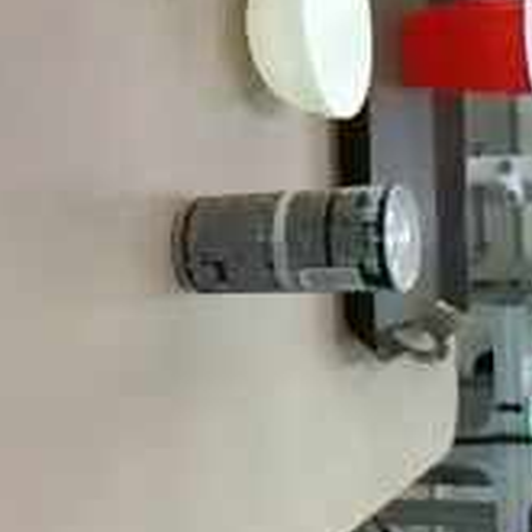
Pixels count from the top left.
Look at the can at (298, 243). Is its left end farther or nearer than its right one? Farther
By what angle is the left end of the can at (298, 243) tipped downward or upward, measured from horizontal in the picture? 5 deg downward
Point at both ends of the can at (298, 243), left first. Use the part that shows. (177, 253) and (419, 233)
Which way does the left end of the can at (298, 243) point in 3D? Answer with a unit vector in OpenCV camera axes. x=-0.91, y=0.07, z=0.41
